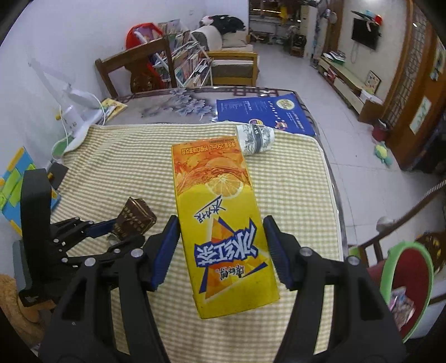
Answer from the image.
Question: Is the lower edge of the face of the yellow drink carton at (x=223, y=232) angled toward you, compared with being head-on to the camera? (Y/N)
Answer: Y

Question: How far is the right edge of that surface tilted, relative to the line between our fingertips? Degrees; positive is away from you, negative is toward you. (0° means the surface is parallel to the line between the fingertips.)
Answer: 0

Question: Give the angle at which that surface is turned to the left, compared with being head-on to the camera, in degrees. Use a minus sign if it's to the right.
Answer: -1

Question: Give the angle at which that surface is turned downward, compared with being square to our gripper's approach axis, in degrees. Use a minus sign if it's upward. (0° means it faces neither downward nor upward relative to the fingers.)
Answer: -45

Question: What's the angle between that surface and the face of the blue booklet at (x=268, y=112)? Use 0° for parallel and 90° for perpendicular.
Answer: 5°

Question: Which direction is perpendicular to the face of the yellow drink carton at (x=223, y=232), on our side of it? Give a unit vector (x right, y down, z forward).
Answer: [0.02, -0.48, -0.88]

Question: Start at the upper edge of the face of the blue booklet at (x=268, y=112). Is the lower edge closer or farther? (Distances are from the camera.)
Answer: Closer

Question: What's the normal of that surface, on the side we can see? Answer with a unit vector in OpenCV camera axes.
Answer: [-0.05, -0.54, -0.84]

